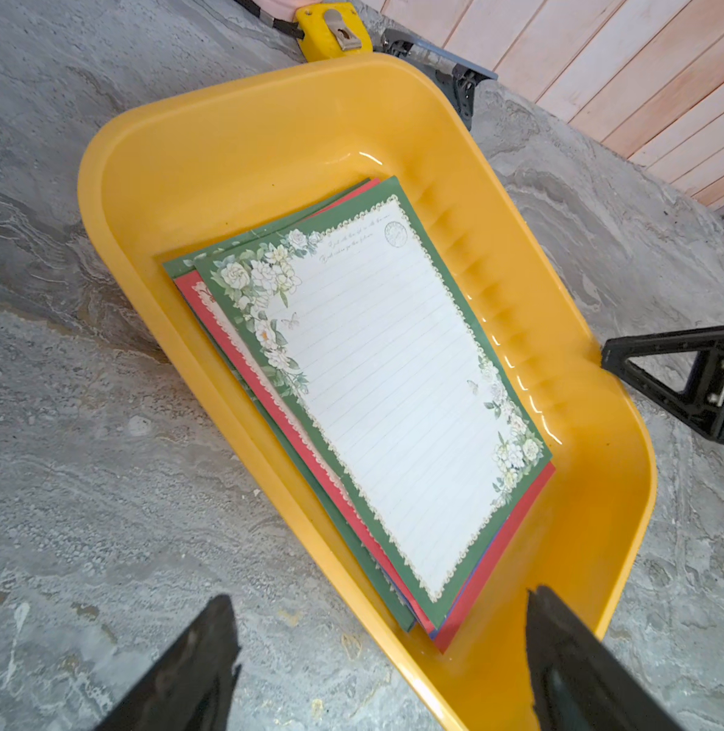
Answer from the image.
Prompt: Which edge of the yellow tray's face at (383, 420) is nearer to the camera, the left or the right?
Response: Left.

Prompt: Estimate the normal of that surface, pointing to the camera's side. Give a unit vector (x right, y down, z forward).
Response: (0.43, -0.27, -0.86)

